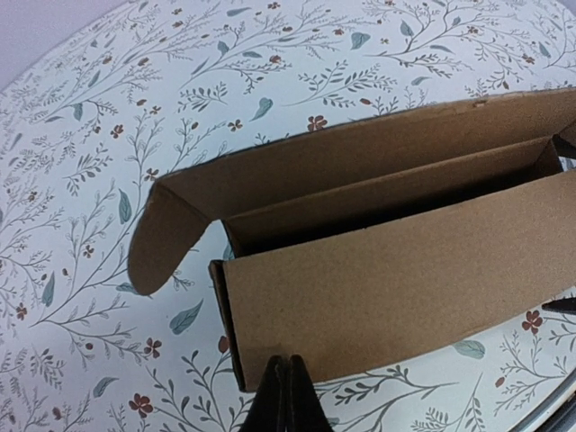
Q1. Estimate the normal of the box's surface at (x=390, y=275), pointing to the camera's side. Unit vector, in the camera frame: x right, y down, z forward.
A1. [-0.11, -0.30, -0.95]

